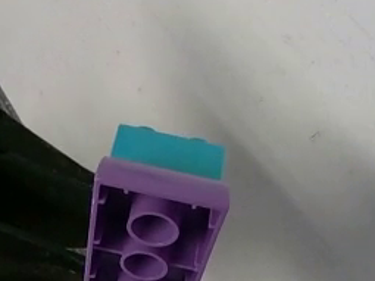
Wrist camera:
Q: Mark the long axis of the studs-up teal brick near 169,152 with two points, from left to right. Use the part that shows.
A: 114,139 and 224,165
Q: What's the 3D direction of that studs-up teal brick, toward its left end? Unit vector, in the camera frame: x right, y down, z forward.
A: [-0.97, -0.23, -0.06]
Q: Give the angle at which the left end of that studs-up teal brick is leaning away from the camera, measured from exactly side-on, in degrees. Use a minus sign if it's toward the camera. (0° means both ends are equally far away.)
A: -2
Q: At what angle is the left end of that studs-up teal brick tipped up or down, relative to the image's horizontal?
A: up by 13 deg
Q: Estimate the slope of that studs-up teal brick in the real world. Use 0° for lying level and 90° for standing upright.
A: 49 deg
